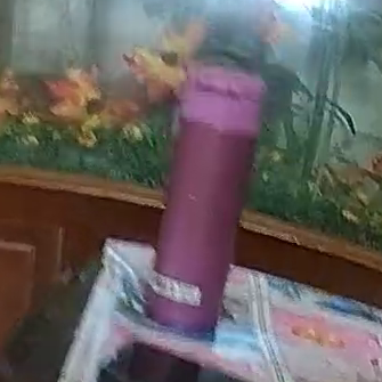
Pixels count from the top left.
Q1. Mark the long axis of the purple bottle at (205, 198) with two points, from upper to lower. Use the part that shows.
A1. (226, 67) and (178, 331)

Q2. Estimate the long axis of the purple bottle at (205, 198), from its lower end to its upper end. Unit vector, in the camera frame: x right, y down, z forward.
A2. [0.20, -0.97, -0.11]

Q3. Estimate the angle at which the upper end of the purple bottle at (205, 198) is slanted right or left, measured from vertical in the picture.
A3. Right by 10 deg

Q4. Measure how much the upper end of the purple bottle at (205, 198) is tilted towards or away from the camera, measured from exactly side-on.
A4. Towards by 7 deg

